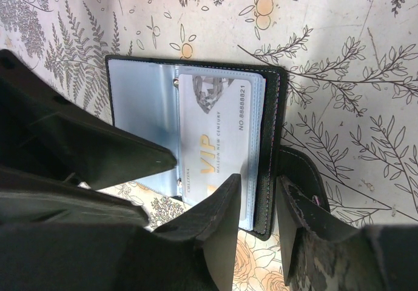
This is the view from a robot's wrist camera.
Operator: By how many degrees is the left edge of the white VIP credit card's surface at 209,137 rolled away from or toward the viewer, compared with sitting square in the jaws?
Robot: Away from the viewer by 31°
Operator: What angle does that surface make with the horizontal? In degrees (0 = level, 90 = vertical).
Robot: 1°
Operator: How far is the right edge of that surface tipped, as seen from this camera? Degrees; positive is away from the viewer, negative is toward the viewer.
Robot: -43
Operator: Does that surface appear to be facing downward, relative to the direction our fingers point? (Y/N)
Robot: N
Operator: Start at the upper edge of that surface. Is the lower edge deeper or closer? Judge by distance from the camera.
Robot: Deeper
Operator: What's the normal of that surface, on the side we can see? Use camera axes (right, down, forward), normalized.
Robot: (-0.67, 0.23, -0.71)
